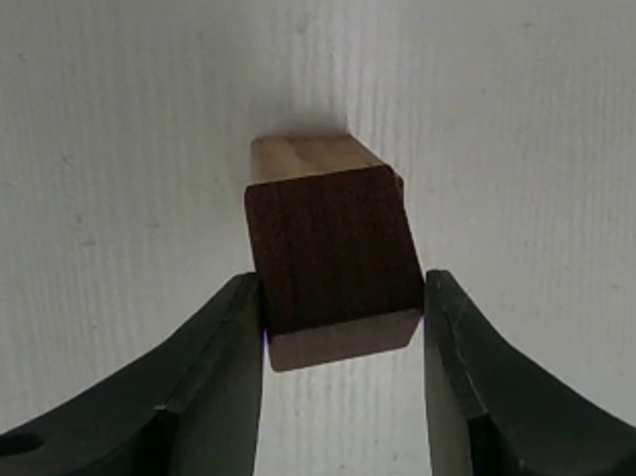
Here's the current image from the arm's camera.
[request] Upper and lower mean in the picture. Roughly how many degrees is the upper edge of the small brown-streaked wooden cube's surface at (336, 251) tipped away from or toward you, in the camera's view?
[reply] 20° away from me
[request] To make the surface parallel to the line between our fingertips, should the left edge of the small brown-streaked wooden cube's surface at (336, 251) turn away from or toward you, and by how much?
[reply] turn it 6° away from me
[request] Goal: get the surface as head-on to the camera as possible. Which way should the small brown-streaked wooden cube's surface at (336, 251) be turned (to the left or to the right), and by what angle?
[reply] turn it 3° to the left
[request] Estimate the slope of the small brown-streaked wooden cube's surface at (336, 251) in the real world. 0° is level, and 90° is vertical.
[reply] 38°
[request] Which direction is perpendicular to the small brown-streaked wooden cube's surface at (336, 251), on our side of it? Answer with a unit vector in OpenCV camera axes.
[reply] x=0.03, y=-0.36, z=-0.93
